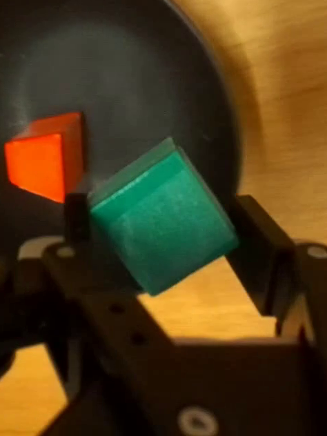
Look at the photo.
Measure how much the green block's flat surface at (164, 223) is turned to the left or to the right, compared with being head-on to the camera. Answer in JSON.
{"direction": "right", "degrees": 6}
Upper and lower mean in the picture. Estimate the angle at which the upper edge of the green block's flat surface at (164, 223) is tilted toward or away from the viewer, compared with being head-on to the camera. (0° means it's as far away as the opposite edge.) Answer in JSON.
{"direction": "toward", "degrees": 10}
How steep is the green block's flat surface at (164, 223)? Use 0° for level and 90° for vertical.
28 deg
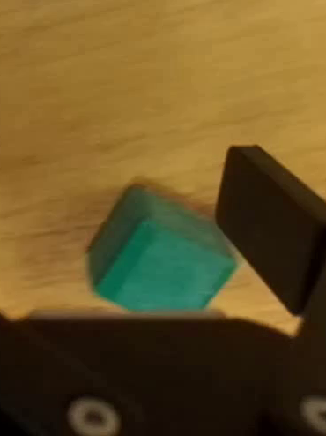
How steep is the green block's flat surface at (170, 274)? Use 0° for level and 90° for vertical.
2 deg
